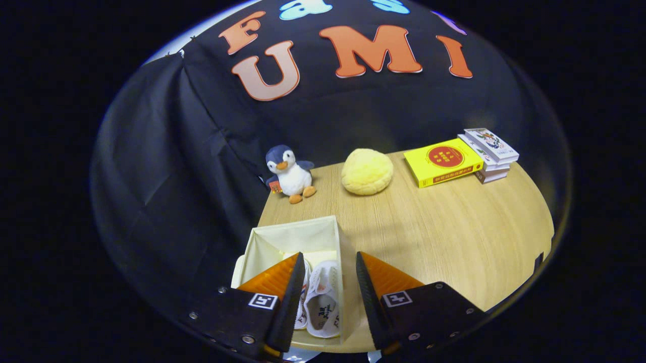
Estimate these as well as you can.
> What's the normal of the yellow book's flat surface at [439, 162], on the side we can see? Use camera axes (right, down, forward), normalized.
x=-0.43, y=-0.67, z=-0.60
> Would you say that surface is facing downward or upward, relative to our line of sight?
upward
